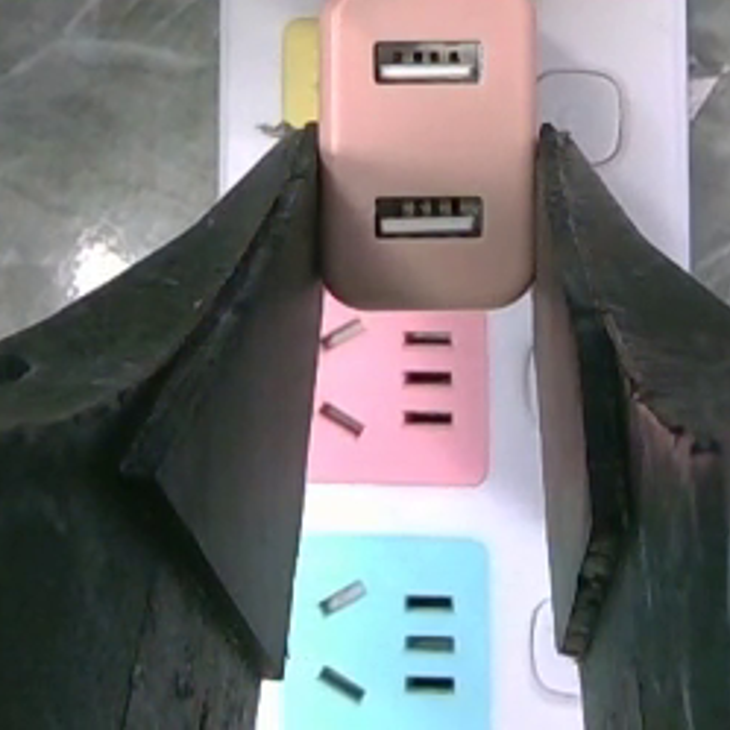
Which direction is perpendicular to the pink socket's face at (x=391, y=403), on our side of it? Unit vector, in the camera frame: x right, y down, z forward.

x=-0.10, y=0.30, z=-0.95

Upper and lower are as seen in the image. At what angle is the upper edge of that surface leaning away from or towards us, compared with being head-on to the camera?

19 degrees towards us.

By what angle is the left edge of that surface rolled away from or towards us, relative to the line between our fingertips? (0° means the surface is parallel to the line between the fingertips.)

0 degrees.

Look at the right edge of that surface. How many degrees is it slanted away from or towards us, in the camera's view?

5 degrees towards us.

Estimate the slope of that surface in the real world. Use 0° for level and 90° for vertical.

7 degrees.

